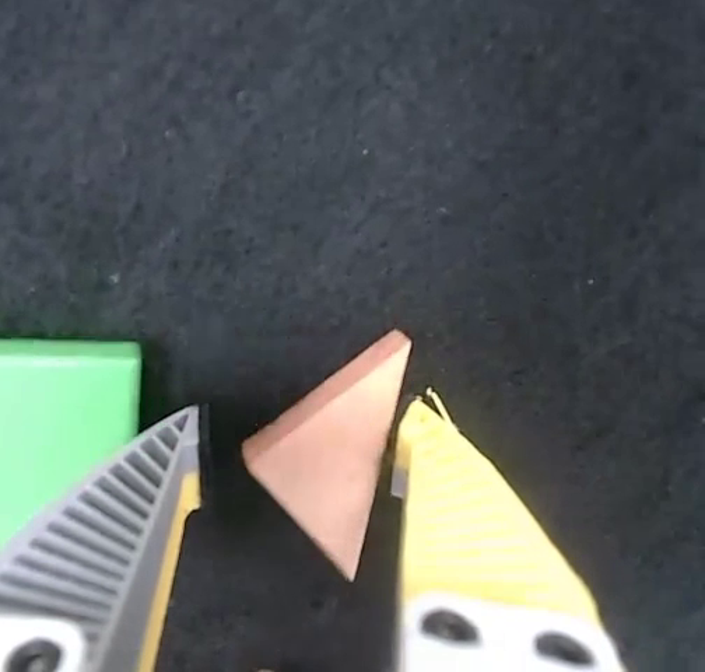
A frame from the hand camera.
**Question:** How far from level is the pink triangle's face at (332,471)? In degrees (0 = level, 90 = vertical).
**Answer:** 4 deg

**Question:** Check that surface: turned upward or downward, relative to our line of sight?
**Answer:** down

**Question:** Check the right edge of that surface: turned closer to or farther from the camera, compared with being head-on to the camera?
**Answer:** farther

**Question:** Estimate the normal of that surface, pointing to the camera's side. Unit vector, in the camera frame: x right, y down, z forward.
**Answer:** [0.31, 0.28, -0.91]

